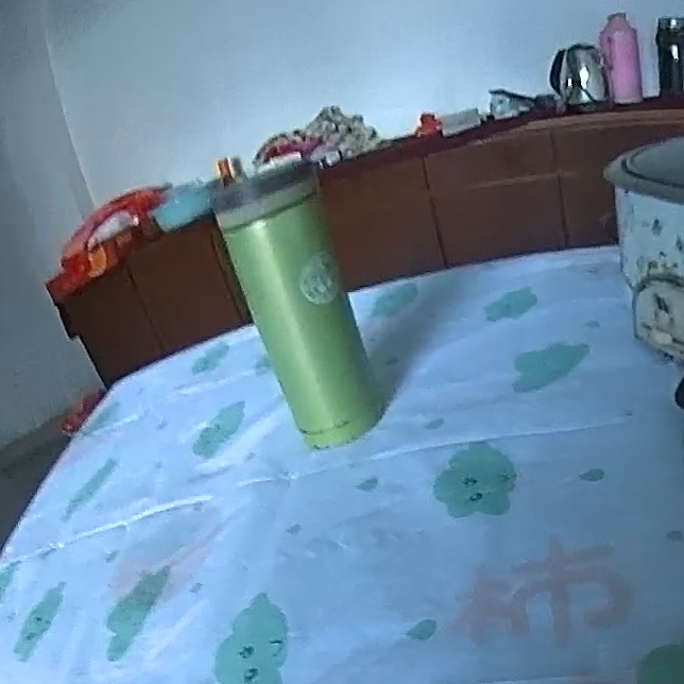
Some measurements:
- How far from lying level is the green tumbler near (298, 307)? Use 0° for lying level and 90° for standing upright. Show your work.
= Ends: upper (259, 171); lower (346, 443)
Axis, lower to upper (right, down, forward): (-0.31, -0.88, -0.37)
Up: (-0.34, -0.87, -0.36)
Result: 88°
